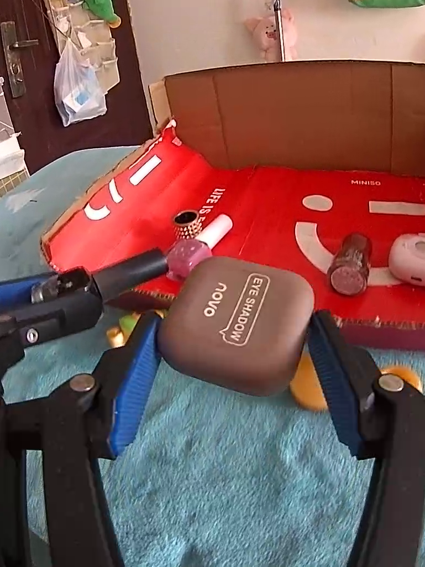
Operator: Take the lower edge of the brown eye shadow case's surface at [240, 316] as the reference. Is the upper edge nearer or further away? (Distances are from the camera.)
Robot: further away
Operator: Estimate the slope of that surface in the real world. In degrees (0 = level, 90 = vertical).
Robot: 11°
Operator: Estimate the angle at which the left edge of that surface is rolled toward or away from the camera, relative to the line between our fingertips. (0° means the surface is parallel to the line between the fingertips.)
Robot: away by 2°
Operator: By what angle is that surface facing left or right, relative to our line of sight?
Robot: left by 1°
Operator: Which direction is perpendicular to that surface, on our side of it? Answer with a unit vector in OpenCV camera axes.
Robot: [-0.08, -0.60, -0.79]
